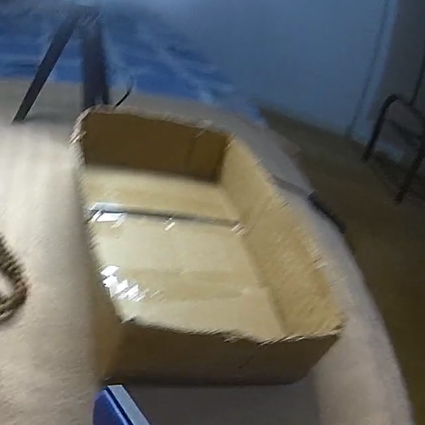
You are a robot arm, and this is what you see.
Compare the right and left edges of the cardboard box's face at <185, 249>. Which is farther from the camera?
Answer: The right edge
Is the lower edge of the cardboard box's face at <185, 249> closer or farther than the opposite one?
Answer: Closer
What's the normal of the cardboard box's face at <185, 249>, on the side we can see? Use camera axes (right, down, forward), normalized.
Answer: (0.34, -0.78, -0.53)
